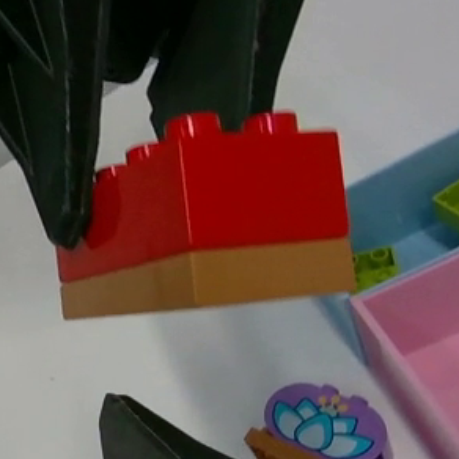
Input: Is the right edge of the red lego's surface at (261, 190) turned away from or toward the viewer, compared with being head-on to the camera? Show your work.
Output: Normal (right, down, forward): (0.52, -0.14, -0.84)
Result: away
